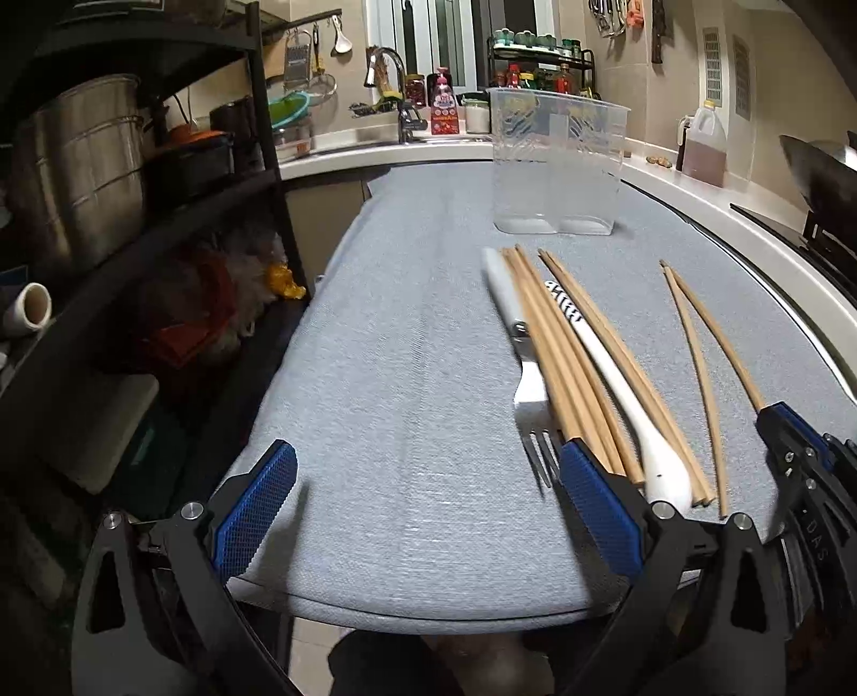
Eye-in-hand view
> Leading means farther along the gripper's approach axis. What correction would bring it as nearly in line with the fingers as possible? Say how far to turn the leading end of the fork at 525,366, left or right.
Turn it left by 1°.
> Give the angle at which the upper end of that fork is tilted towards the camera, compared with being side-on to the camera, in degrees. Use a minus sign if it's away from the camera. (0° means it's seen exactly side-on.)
-48
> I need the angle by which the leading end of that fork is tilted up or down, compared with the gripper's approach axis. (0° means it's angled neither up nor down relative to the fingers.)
Up by 29°.
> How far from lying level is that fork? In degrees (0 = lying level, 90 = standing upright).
4°.
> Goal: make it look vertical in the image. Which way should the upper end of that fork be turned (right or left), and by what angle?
Turn it right by 14°.
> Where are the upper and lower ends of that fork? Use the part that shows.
490,247 and 551,487
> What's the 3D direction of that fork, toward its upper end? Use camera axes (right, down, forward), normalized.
[0.01, -0.70, 0.72]
